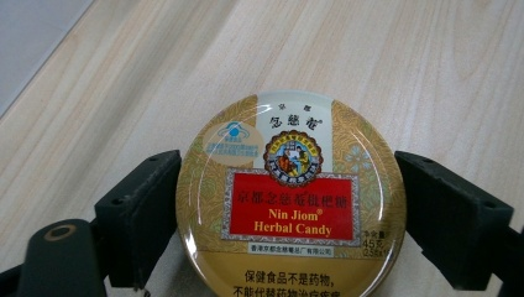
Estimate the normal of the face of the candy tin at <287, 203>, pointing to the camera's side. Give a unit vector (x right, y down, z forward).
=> x=0.00, y=-0.26, z=-0.97
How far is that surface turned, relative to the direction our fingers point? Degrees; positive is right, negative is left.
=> 0
